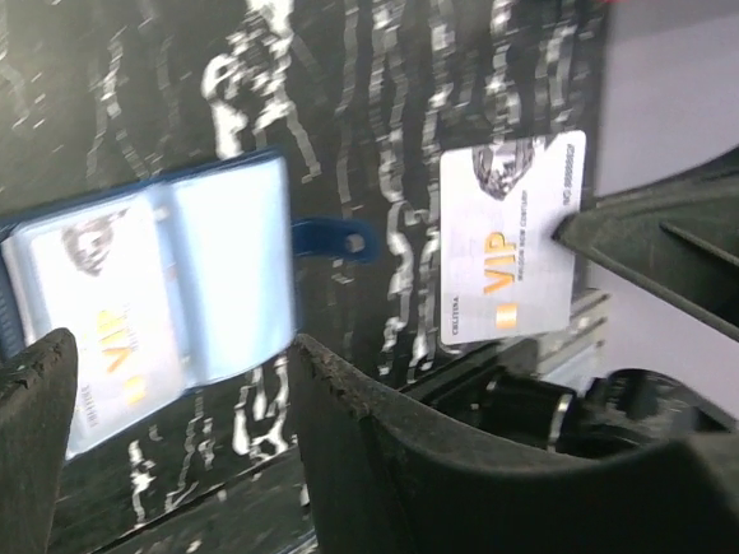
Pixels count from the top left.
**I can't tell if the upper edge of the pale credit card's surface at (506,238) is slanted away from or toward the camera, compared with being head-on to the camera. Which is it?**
Toward the camera.

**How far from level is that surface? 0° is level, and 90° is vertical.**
44°.

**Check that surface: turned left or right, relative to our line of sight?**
Right.

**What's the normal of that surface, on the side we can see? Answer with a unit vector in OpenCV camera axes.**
[0.22, 0.36, -0.91]

